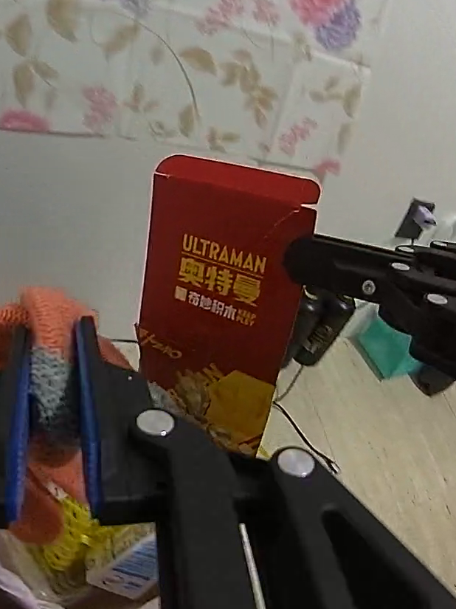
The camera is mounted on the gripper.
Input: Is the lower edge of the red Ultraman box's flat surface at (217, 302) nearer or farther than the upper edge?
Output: Farther
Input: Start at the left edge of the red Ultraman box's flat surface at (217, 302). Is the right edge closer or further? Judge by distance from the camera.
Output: Closer
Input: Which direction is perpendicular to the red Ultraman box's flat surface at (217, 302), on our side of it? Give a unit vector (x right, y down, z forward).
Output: (-0.43, 0.32, -0.84)
